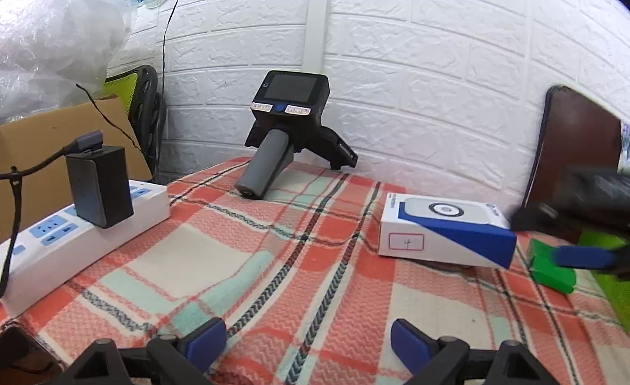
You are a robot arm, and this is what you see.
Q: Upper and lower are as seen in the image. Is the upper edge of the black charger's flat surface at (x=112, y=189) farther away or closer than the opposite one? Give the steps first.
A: Normal (right, down, forward): [0.89, 0.22, -0.40]
Result: Closer
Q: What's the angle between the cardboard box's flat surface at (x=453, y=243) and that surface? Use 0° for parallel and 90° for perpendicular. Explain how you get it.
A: Normal (right, down, forward): [-0.29, 0.20, -0.94]
Other normal: [0.89, 0.22, -0.40]
Result: 80 degrees
